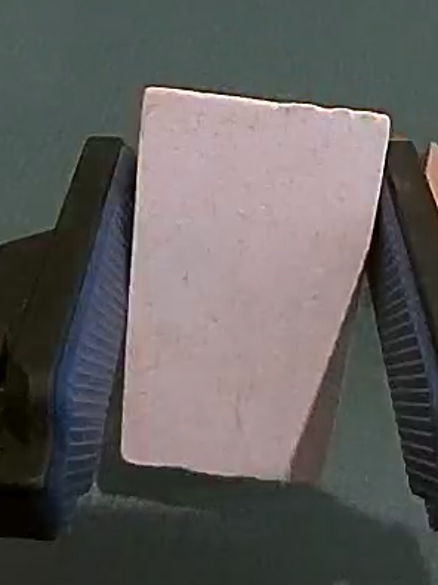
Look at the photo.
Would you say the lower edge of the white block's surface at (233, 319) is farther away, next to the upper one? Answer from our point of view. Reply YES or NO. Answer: YES
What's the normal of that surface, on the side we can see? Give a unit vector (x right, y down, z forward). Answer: [-0.06, 0.54, -0.84]
